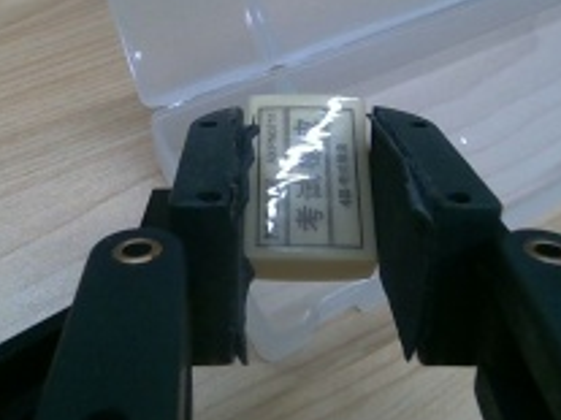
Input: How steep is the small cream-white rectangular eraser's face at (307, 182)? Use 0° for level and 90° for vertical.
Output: 7 deg.
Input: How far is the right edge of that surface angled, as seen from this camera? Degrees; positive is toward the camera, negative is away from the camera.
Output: -4
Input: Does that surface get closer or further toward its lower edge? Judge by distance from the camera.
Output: Closer.
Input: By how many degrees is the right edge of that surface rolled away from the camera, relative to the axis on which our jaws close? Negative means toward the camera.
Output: -2
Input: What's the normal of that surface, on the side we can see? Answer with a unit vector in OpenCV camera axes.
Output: [0.02, -0.44, -0.90]
